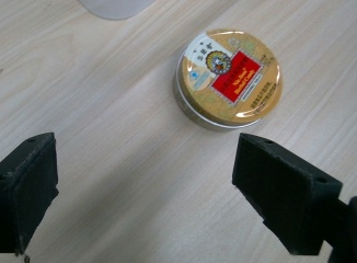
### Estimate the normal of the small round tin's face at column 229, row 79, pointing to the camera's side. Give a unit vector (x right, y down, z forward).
(0.28, -0.25, -0.93)

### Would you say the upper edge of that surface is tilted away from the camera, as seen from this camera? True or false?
true

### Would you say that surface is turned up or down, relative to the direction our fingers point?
up

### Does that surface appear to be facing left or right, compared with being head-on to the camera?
right

